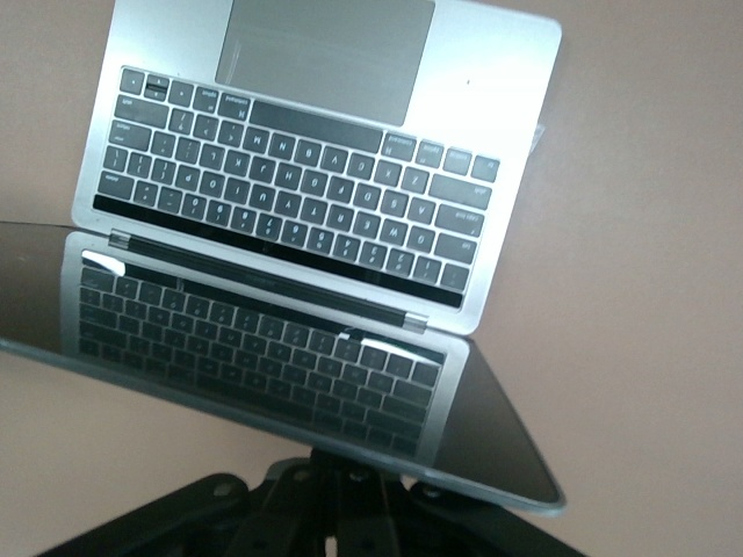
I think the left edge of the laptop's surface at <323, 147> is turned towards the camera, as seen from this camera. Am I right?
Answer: No.
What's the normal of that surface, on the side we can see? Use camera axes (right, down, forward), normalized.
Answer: [-0.10, 0.06, -0.99]
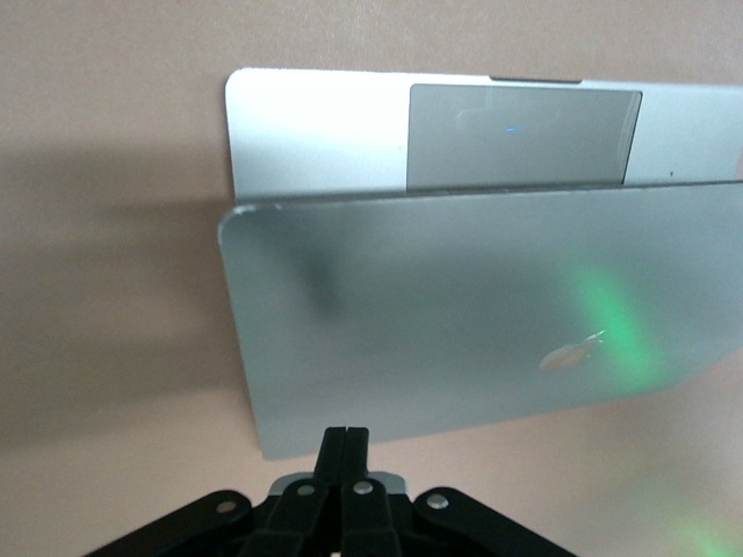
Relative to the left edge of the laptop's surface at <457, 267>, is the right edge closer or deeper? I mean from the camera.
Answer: Deeper.
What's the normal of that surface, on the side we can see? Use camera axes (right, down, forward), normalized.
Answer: [0.25, 0.35, -0.90]
